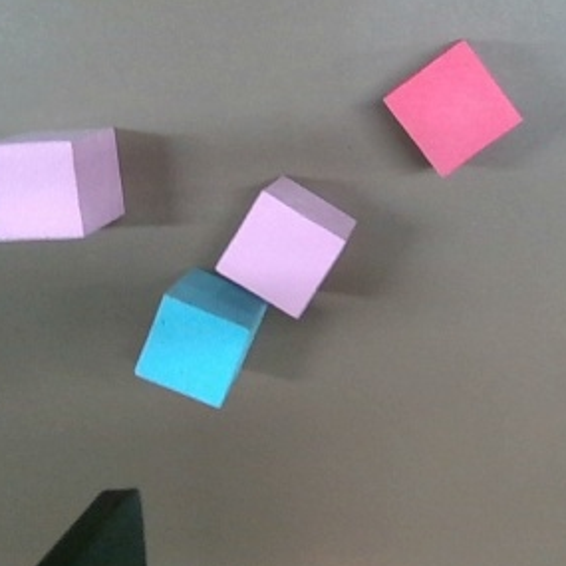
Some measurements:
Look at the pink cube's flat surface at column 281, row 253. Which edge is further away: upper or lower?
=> Lower.
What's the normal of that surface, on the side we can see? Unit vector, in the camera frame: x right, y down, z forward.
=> x=-0.22, y=0.26, z=-0.94
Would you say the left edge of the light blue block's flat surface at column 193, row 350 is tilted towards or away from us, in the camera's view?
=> Away.
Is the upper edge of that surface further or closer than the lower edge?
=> Closer.
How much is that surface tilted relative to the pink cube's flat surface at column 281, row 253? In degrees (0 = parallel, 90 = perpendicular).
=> 1 degree.
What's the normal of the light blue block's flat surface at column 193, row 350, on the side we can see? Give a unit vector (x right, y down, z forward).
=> x=-0.22, y=0.29, z=-0.93
